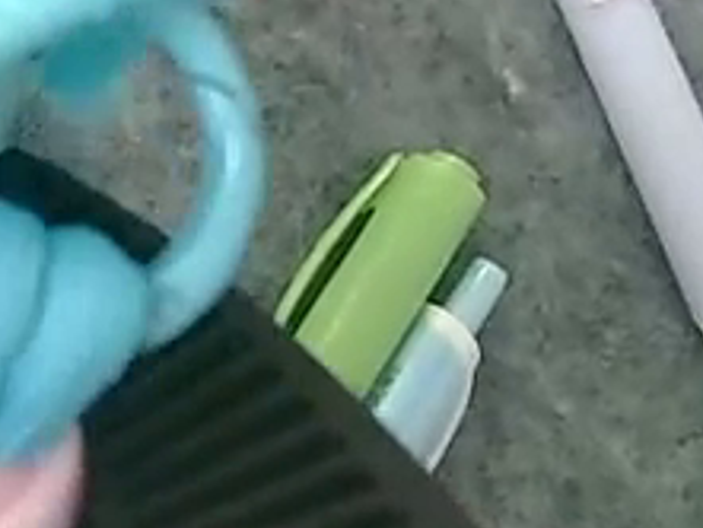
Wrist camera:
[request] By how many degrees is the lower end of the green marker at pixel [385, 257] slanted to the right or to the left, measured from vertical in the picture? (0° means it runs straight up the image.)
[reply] 35° to the left
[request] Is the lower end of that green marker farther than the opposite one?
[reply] no
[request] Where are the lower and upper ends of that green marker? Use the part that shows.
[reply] [313, 359] and [456, 155]
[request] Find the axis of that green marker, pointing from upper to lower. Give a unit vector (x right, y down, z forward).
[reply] (-0.57, 0.79, -0.21)
